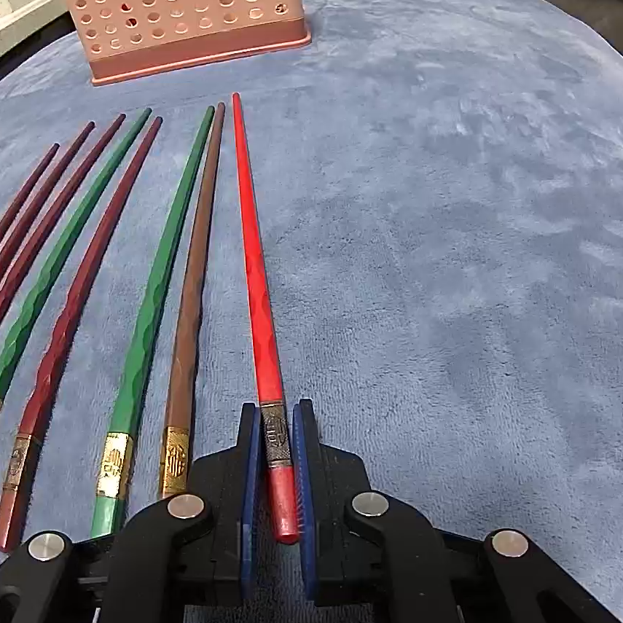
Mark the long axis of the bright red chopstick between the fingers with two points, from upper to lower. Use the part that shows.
(235, 93) and (290, 544)

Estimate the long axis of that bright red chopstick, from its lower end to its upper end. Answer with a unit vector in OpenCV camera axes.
(-0.16, -0.76, 0.63)

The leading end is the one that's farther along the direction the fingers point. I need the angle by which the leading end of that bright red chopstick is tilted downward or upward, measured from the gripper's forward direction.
Upward by 35°

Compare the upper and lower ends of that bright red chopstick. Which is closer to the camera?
The lower end

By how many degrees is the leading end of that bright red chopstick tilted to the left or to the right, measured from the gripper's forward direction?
To the left by 8°

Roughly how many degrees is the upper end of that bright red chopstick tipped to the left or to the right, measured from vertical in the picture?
To the left by 7°

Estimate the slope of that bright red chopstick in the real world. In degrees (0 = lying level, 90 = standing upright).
2°

